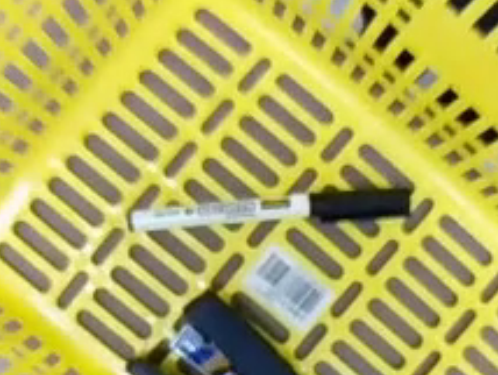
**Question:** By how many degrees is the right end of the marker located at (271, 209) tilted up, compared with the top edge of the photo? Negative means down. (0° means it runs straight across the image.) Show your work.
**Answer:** Ends: right (411, 201); left (131, 221)
Result: 4

